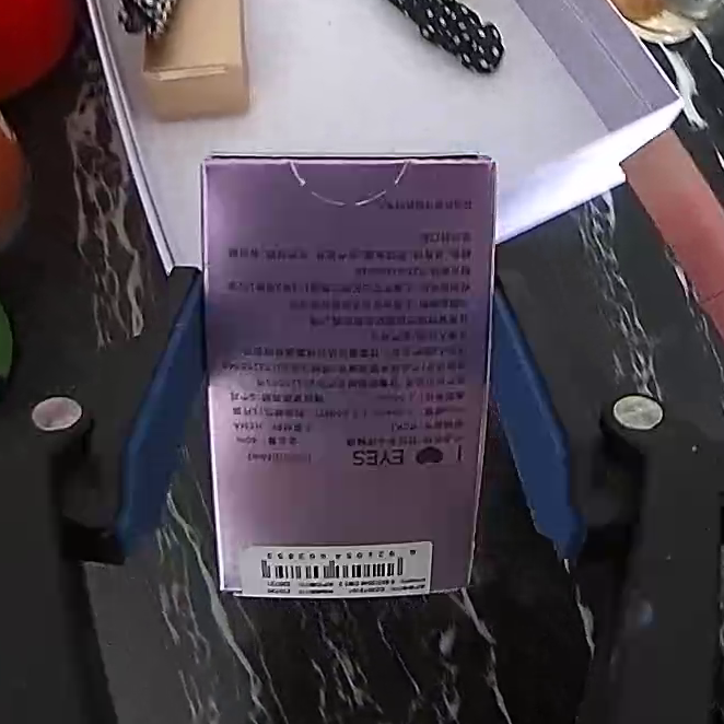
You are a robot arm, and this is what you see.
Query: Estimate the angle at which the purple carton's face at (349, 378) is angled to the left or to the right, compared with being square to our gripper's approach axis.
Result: 0°
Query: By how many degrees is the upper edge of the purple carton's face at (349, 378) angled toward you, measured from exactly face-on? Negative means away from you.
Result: 20
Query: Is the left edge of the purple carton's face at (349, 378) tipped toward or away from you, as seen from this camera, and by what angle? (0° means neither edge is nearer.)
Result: Toward me by 2°
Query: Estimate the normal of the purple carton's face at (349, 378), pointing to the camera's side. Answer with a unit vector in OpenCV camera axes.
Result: (0.05, 0.32, -0.95)
